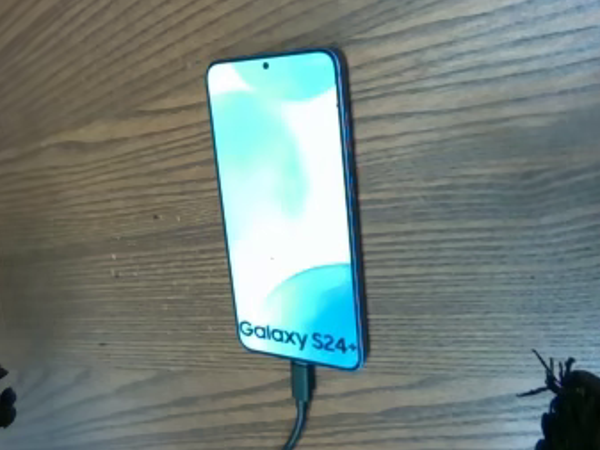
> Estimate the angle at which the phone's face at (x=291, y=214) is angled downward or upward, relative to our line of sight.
Down by 17°.
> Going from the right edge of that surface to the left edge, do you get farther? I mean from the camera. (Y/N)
Y
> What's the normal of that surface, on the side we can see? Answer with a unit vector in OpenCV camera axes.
[-0.47, 0.28, -0.84]
